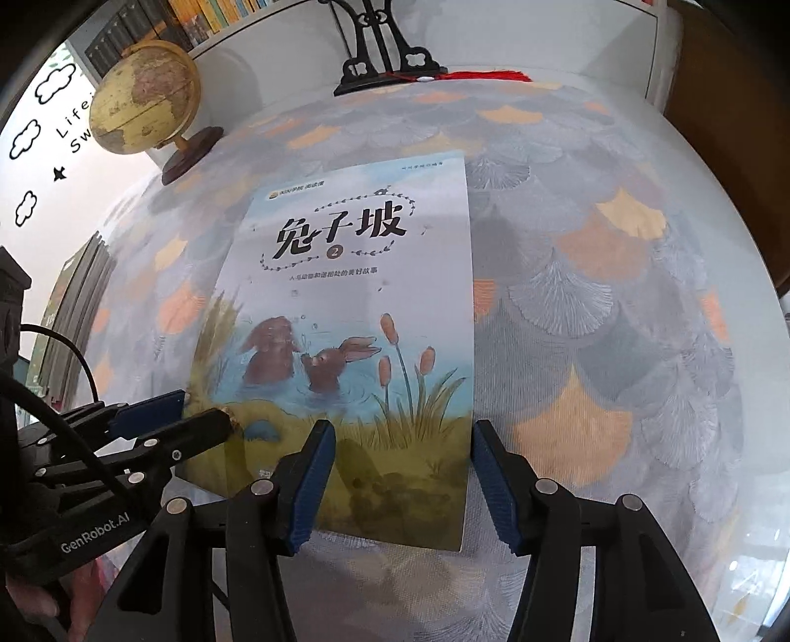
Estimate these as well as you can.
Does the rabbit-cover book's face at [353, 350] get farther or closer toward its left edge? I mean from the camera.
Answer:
Farther
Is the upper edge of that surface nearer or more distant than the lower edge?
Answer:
More distant
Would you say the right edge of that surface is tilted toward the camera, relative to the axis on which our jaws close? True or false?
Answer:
True
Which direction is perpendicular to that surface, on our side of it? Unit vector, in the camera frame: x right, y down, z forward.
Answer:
(-0.21, -0.43, -0.88)
